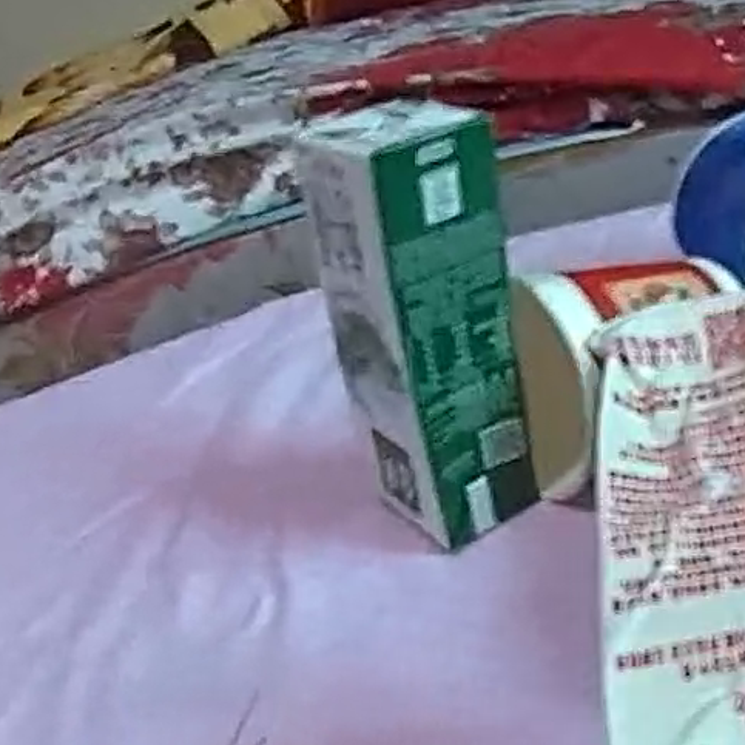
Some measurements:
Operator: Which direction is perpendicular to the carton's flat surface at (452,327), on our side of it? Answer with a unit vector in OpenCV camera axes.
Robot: (0.46, 0.32, -0.83)
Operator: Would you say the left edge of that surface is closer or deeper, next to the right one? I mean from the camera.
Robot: Closer.
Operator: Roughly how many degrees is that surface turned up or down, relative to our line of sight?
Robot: Down by 20 deg.
